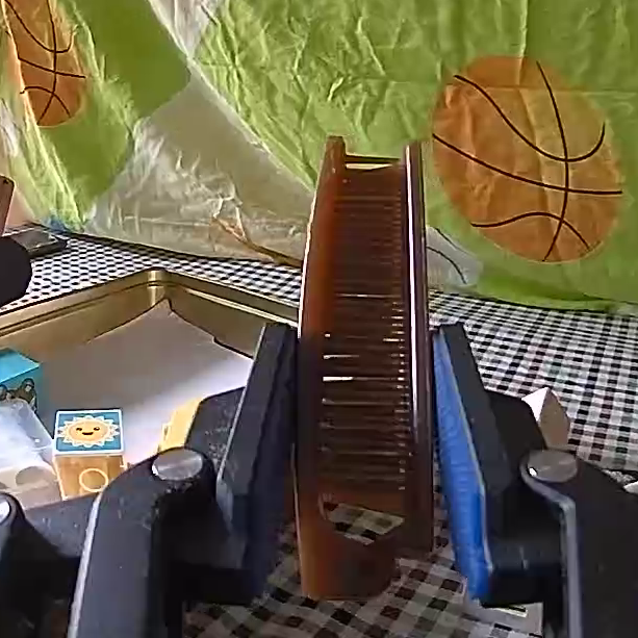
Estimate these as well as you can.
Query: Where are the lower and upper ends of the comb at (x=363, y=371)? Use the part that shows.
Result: (x=361, y=601) and (x=363, y=138)
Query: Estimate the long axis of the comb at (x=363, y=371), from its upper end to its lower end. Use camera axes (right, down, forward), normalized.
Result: (-0.04, 0.91, -0.42)
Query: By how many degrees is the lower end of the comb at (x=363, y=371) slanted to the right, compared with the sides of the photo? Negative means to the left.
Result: 0
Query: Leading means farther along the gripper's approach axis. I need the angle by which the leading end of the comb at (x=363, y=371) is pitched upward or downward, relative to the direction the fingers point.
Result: up by 38°
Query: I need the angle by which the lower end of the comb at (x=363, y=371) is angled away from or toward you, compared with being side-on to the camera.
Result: toward by 23°
